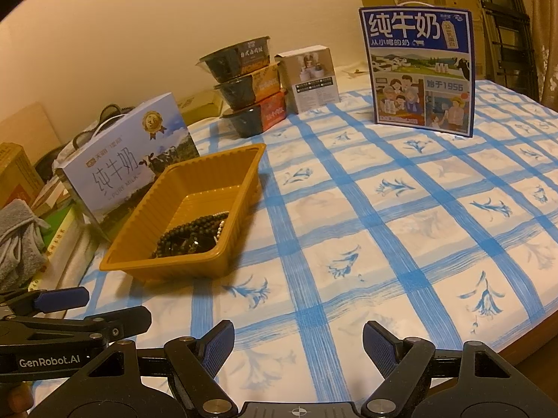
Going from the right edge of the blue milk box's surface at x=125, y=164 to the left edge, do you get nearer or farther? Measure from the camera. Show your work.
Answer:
Normal (right, down, forward): (0.79, 0.14, -0.59)
Result: nearer
